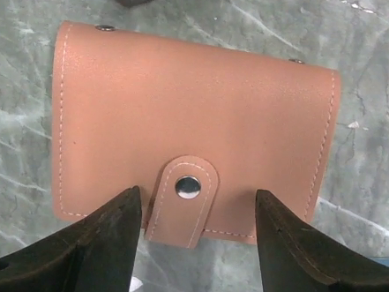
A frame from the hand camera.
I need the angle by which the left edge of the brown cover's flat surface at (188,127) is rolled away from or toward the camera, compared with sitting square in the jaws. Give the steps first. Normal (right, down, forward): [-0.03, 0.28, -0.96]
Line between the fingertips: [1.00, 0.00, -0.05]
Result: toward by 1°
